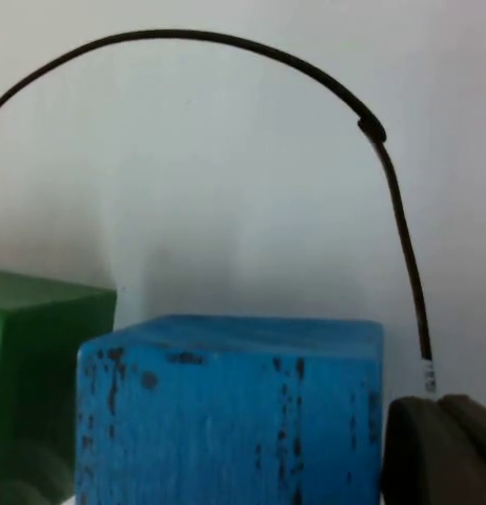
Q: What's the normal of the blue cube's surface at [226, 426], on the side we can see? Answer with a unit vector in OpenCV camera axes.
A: (-0.18, -0.09, -0.98)
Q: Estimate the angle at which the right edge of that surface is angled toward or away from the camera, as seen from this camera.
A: Toward the camera by 12°
